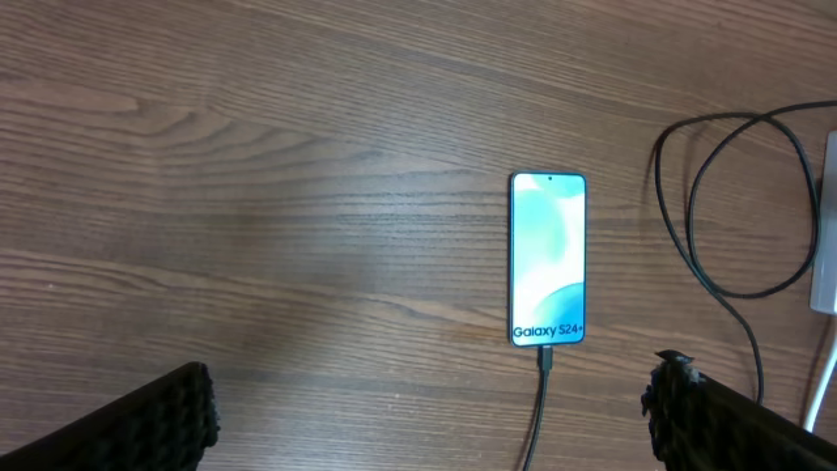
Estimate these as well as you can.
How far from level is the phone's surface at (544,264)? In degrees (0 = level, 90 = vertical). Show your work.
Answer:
Normal (right, down, forward): x=0.21, y=0.02, z=-0.98
Up: x=0.23, y=0.01, z=-0.97
Result: 2°
